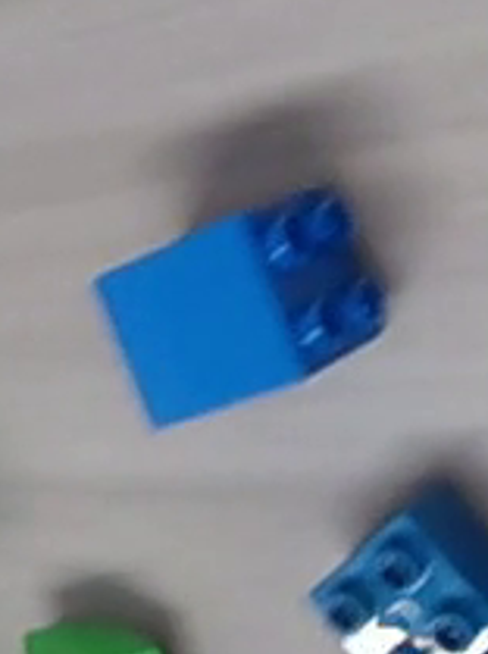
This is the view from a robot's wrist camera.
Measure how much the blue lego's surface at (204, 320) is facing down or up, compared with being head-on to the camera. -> 17 degrees down.
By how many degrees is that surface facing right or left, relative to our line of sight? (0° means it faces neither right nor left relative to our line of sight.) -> 35 degrees left.
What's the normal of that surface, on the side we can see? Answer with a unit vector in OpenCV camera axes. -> [-0.54, 0.25, -0.81]
